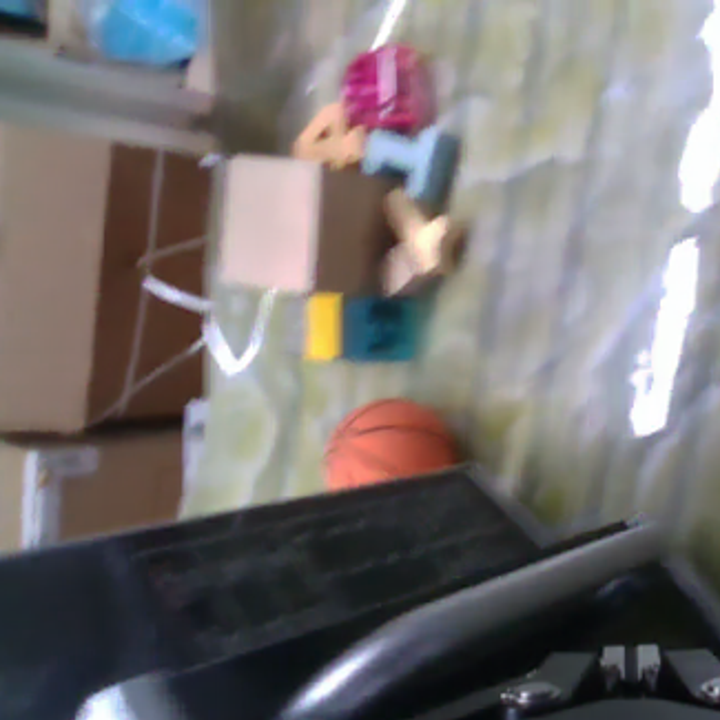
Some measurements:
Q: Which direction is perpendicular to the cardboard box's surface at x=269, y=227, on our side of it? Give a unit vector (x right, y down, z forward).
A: [-0.68, 0.03, -0.73]
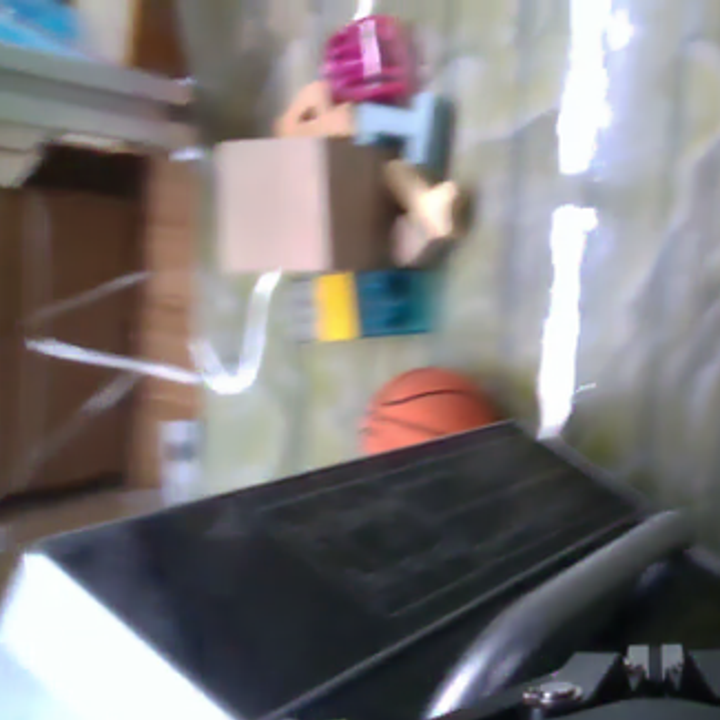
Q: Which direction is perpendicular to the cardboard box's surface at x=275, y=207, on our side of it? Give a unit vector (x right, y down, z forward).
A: [-0.60, 0.08, -0.80]
